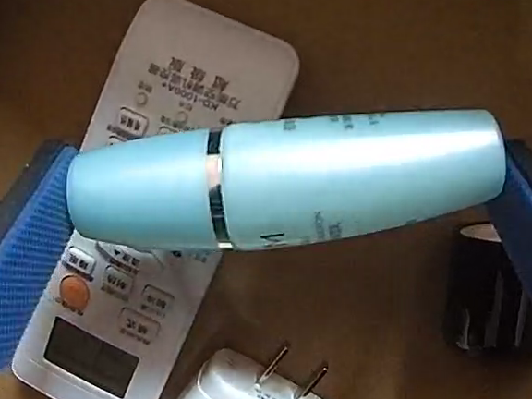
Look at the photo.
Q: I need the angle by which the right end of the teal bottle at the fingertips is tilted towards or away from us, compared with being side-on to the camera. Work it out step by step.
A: Ends: right <507, 153>; left <65, 197>
Axis, left to right (right, down, forward): (0.99, -0.09, -0.06)
Result: 1 degree towards
